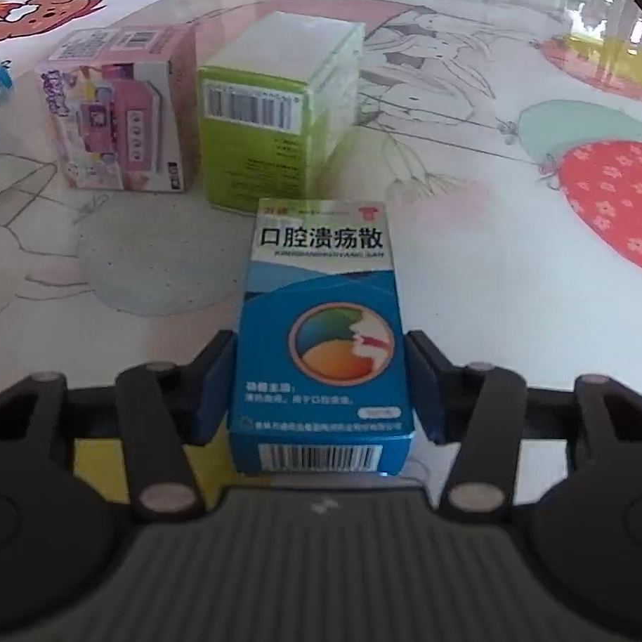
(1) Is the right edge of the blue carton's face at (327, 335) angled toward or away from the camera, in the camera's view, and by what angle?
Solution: Away from the camera by 1°
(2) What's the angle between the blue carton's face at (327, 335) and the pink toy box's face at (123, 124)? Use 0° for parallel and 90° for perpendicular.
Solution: 90°
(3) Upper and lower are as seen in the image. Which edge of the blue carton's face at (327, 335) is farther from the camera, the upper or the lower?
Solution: The upper edge
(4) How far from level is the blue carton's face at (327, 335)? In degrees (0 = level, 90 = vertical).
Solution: 2°
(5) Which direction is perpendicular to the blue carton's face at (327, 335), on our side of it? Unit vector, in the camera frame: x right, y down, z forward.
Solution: (0.00, -0.62, -0.78)
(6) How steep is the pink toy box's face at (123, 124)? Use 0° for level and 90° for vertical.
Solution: 88°
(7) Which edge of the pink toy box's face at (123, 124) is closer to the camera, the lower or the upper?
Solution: The upper edge
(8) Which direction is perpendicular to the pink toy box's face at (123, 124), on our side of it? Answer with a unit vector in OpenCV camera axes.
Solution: (-0.04, 0.79, -0.61)
